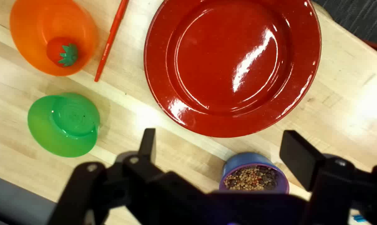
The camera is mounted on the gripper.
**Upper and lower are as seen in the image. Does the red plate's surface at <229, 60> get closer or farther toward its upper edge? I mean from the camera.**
Closer

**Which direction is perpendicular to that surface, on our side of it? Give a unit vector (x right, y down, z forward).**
x=-0.02, y=0.40, z=-0.92

